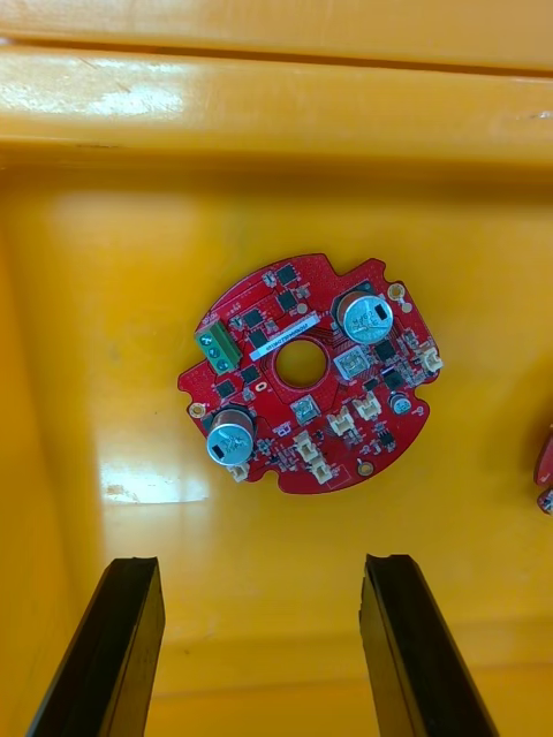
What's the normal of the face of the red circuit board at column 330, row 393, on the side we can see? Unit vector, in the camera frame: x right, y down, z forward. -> (0.01, 0.33, -0.94)
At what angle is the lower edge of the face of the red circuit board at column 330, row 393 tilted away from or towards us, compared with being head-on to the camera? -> 23 deg away
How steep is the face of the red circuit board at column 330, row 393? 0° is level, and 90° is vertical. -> 8 deg
